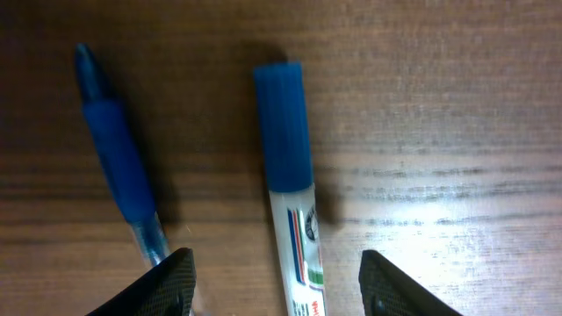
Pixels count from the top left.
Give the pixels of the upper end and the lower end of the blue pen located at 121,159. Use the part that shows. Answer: 78,44 and 160,262
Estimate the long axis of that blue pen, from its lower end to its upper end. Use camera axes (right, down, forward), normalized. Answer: (-0.19, -0.94, -0.29)
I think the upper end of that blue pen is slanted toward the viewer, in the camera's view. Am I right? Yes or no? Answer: yes
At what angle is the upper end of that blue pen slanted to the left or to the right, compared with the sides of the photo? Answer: left by 21 degrees
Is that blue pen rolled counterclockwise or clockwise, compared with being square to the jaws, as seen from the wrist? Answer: CCW
